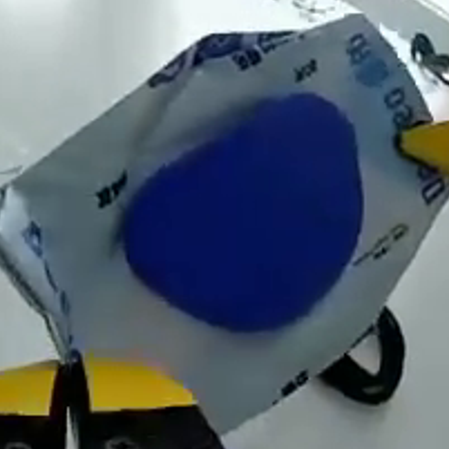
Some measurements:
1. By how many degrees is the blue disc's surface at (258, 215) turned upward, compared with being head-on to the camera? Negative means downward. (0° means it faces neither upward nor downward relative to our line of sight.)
-2
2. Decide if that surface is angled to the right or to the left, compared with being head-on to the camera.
to the right
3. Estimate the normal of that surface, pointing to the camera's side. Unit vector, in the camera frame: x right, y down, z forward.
(0.49, 0.05, -0.87)
